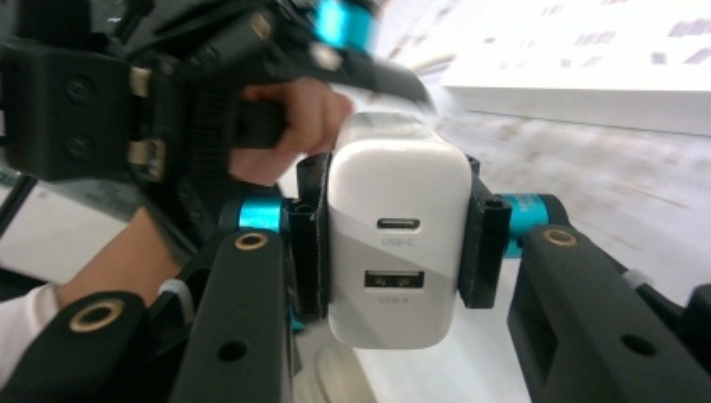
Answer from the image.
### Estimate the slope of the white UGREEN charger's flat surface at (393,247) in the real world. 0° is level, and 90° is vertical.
71°

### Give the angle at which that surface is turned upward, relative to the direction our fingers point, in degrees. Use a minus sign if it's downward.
-1

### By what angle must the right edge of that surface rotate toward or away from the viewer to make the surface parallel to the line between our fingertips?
turn it away from the viewer by 1°

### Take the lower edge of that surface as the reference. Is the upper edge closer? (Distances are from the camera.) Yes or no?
yes

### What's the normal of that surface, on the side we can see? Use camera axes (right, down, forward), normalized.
(-0.01, 0.33, -0.95)

